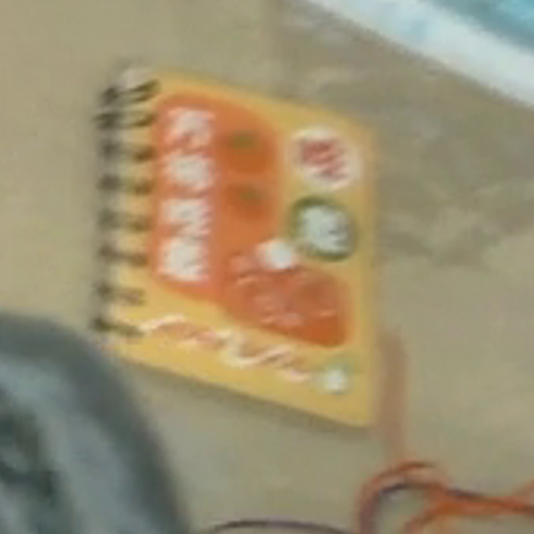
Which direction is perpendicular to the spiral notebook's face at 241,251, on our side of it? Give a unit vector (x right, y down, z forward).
(0.42, -0.18, -0.89)

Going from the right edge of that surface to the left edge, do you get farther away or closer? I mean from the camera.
closer

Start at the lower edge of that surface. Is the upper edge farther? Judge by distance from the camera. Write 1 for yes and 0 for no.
1

